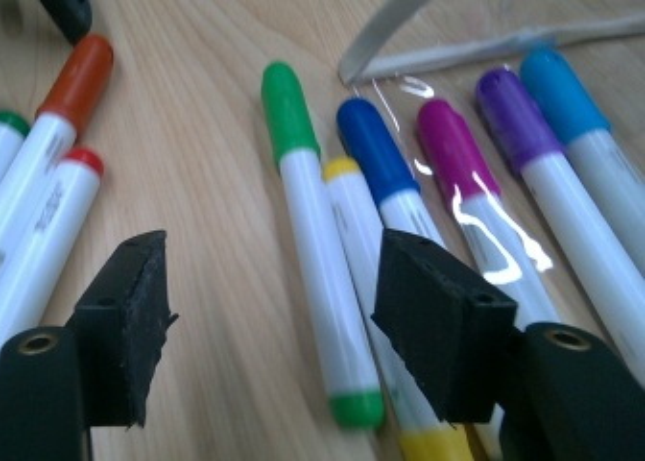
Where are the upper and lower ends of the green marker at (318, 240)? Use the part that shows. (275, 62) and (362, 429)
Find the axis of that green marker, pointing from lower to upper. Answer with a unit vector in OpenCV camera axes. (-0.22, -0.89, 0.39)
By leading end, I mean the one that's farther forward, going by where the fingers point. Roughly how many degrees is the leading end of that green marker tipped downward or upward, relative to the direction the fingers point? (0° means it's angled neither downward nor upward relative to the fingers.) up by 47°
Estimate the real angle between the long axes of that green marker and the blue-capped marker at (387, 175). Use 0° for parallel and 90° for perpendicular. 9°
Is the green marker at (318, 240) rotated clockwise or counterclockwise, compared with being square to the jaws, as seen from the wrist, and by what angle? CCW by 11°
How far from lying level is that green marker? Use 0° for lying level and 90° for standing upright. 1°
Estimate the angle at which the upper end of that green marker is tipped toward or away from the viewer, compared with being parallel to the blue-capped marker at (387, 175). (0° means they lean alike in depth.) 0°
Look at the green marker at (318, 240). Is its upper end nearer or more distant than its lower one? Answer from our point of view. more distant
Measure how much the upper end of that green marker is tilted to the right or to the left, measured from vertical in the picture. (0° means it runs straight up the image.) left by 13°
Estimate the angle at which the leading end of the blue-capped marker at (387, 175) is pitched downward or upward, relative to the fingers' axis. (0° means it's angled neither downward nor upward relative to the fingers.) up by 44°
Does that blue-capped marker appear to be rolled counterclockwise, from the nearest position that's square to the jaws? yes
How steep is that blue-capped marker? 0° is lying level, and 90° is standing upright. 2°
